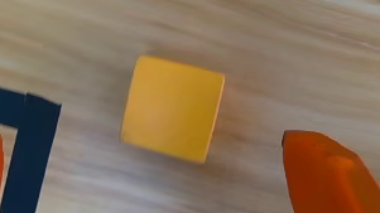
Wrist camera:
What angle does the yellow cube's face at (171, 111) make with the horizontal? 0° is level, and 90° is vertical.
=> 1 deg
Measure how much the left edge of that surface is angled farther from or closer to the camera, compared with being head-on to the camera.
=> farther by 3 deg
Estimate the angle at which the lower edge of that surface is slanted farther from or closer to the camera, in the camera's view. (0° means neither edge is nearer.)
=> farther by 5 deg
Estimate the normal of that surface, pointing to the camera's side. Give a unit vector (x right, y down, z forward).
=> x=-0.01, y=0.07, z=-1.00
